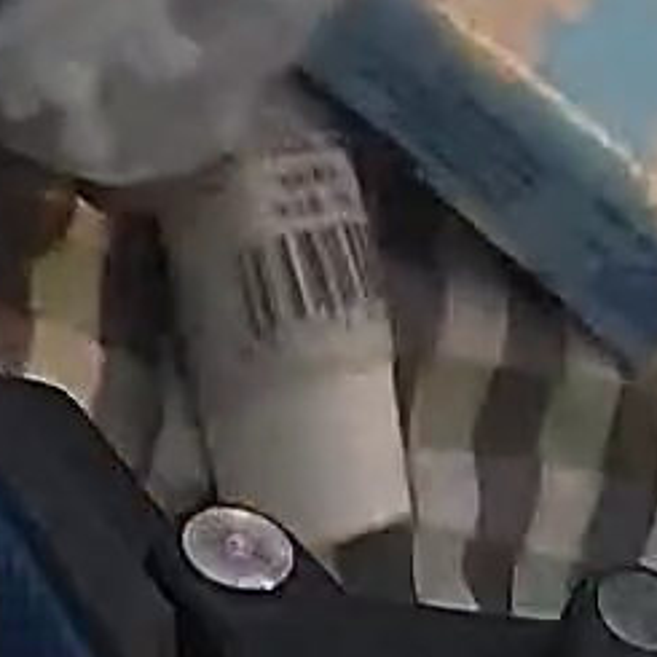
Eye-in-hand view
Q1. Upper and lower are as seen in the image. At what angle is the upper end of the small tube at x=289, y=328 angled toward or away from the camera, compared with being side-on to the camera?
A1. Away from the camera by 2°.

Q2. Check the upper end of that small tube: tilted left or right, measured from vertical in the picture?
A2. Left.

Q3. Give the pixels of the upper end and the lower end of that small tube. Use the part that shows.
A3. x=236, y=105 and x=328, y=553

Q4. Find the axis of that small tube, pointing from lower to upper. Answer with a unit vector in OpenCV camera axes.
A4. [-0.27, -0.96, 0.02]

